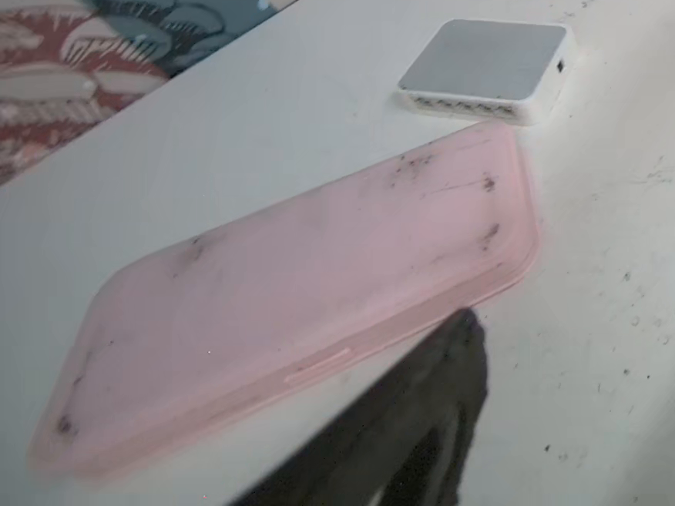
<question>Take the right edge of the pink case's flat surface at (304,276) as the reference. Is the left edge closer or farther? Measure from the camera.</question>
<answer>farther</answer>
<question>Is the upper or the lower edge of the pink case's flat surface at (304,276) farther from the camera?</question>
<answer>the upper edge</answer>
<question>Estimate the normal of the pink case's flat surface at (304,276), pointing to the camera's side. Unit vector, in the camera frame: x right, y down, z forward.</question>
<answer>[-0.54, -0.47, -0.70]</answer>
